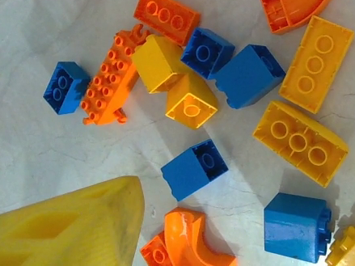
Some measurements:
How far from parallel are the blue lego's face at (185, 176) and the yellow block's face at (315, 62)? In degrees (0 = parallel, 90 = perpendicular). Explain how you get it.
Normal (right, down, forward): (-0.60, 0.18, -0.78)
Other normal: (-0.64, 0.17, -0.75)
Result: 3°.
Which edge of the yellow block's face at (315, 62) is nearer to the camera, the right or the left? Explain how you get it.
Normal (right, down, forward): (-0.64, 0.17, -0.75)
Result: Right.
